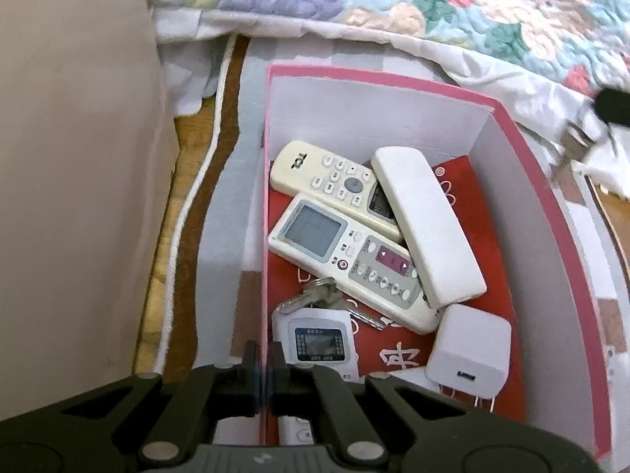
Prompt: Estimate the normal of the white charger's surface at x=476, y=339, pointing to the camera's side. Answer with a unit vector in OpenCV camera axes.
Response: (0.05, -0.66, -0.75)

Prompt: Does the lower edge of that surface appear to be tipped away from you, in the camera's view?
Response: No.

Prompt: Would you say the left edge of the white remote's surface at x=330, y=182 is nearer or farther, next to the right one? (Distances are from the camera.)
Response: Nearer.

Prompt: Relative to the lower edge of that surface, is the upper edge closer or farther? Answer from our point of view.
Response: Farther.

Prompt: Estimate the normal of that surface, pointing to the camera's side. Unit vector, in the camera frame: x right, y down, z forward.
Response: (0.18, -0.49, -0.85)

